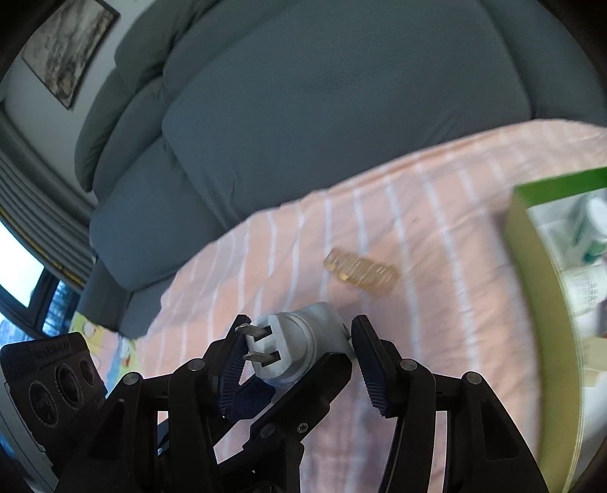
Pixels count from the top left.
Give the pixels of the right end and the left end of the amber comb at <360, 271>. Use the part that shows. <396, 286> and <325, 256>
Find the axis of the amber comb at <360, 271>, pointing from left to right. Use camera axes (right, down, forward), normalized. x=0.60, y=0.25, z=-0.76
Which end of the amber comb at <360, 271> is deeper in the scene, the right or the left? left
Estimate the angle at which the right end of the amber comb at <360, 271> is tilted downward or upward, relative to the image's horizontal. 23 degrees down
